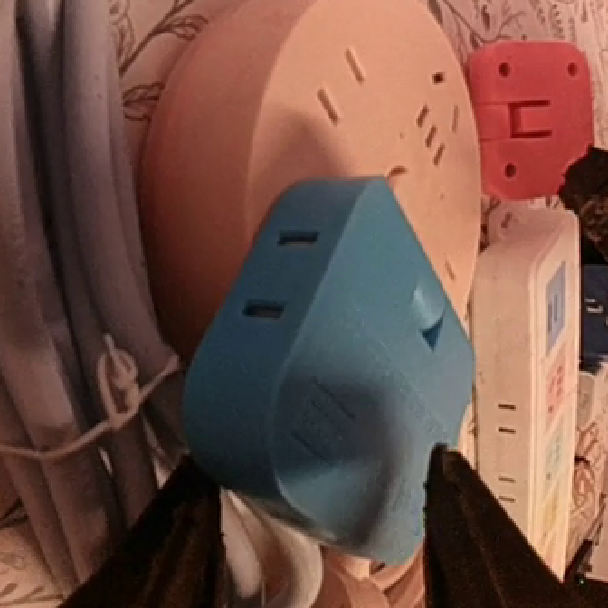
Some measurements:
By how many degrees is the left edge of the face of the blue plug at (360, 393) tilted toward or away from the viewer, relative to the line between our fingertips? 54° toward the viewer.
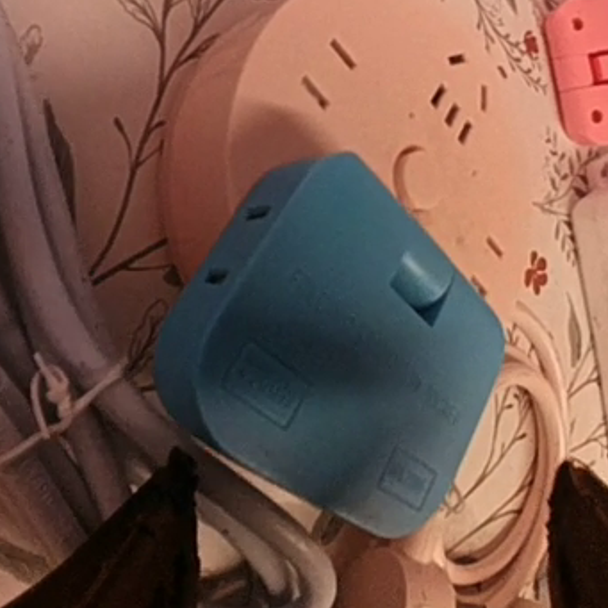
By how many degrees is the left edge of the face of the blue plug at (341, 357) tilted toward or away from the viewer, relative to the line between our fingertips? 40° toward the viewer.
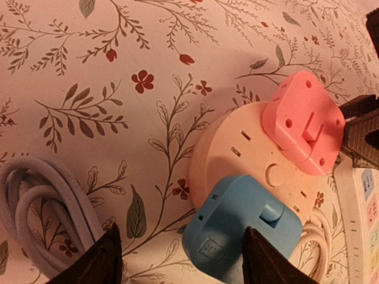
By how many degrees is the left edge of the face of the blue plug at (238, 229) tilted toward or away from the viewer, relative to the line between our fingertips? 15° toward the viewer.
